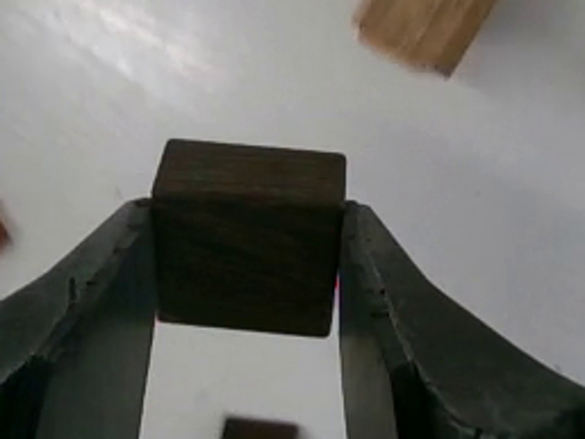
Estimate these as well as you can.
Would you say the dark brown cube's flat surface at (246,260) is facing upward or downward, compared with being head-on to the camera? down
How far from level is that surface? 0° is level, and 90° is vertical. 17 deg
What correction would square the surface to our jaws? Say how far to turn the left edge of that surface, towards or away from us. turn it 2 deg towards us
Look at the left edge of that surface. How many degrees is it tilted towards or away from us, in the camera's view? 6 deg away
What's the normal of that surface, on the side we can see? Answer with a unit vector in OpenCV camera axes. x=-0.04, y=0.61, z=-0.79
